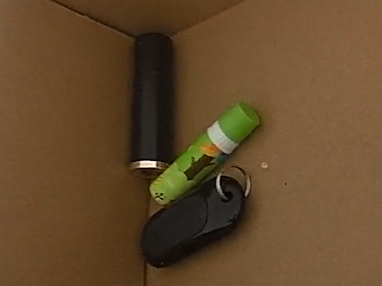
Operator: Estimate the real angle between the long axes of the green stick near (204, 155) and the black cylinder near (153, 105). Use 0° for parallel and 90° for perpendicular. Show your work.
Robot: Ends: left (154, 202); right (252, 108)
Axis, right to left (right, down, forward): [-0.67, 0.65, 0.35]
Other ends: upper (154, 32); lower (150, 177)
Other axis, lower to upper: [0.02, -0.94, 0.34]
Result: 60 degrees
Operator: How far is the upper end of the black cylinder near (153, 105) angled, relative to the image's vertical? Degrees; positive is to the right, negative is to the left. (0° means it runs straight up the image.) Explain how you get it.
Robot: Ends: upper (154, 32); lower (150, 177)
Result: 2
